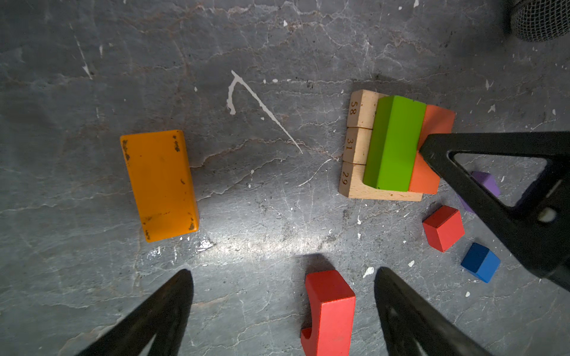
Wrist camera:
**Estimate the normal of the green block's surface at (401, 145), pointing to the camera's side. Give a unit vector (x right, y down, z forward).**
x=0.26, y=0.20, z=-0.95

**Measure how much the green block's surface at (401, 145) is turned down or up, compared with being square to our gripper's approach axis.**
Up by 17°.

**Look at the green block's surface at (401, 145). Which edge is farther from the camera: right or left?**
Right.

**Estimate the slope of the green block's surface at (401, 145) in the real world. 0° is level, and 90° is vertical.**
2°.

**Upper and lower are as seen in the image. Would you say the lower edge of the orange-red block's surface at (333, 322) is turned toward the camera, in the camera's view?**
Nope.

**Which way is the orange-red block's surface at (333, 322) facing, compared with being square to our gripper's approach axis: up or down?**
Up.

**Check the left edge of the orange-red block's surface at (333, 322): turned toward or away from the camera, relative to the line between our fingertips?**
Toward.

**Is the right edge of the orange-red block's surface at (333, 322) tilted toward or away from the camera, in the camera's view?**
Away.

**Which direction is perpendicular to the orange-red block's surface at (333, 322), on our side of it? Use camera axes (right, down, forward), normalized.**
x=0.28, y=0.21, z=-0.94

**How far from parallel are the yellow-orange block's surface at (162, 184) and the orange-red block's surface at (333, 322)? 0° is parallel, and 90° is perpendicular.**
0°.

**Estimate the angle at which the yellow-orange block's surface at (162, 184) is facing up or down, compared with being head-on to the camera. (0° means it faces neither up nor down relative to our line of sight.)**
Down by 14°.

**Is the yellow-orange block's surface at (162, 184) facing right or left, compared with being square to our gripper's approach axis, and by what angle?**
Right by 16°.

